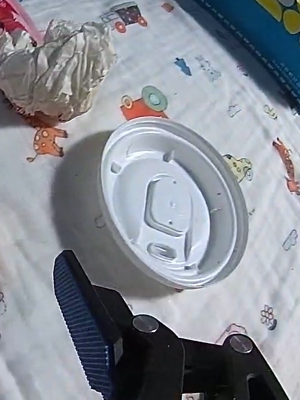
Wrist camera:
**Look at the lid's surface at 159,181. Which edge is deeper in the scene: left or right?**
The right edge.

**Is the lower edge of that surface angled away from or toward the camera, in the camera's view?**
Toward the camera.

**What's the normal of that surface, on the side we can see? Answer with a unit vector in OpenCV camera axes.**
[0.50, -0.44, -0.75]

